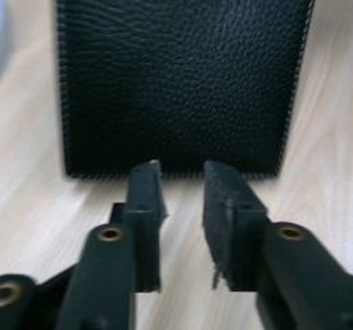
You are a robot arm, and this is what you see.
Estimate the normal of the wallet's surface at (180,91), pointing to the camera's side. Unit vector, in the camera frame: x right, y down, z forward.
(0.16, 0.28, -0.95)
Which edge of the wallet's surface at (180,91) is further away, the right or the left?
the right edge
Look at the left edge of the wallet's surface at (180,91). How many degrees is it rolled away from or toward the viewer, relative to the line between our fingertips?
toward the viewer by 6 deg
